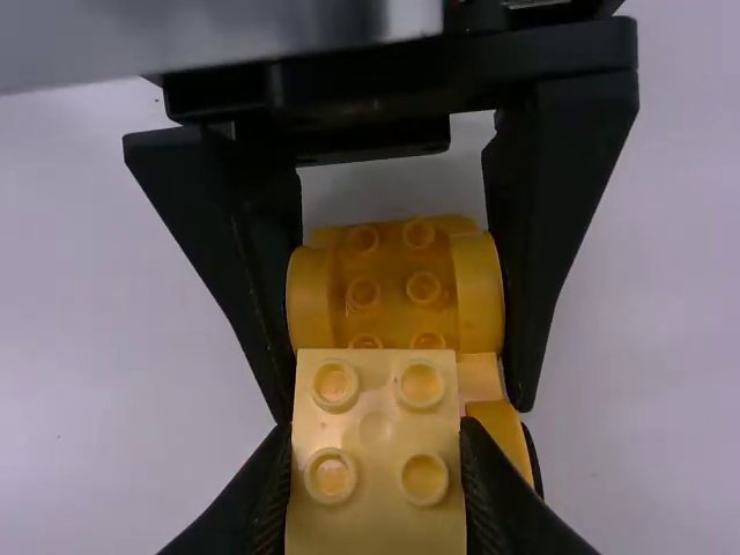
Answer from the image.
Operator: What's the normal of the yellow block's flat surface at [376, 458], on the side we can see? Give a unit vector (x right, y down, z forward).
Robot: [-0.03, -0.45, -0.89]
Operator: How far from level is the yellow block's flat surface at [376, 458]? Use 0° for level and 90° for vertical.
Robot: 4 degrees
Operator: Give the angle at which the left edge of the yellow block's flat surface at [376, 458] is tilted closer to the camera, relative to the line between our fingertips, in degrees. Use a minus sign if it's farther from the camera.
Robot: -1
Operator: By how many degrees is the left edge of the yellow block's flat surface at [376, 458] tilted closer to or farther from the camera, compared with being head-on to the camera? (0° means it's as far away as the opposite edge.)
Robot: 1 degree farther from the camera
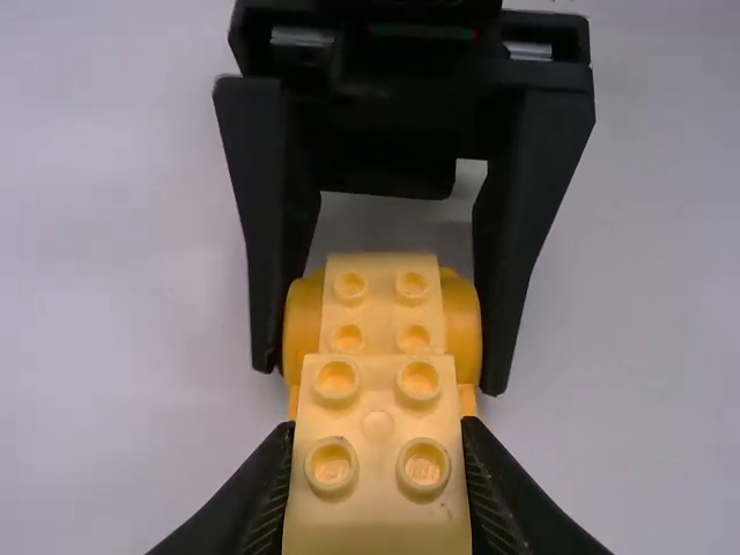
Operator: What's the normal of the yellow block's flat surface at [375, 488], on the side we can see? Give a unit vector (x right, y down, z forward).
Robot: [-0.05, -0.60, -0.80]
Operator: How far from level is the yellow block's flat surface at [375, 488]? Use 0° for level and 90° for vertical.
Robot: 1 degree
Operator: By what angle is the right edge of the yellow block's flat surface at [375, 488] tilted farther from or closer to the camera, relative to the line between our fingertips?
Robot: 1 degree closer to the camera
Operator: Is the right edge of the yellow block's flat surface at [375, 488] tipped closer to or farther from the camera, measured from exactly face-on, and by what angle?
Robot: 2 degrees closer to the camera
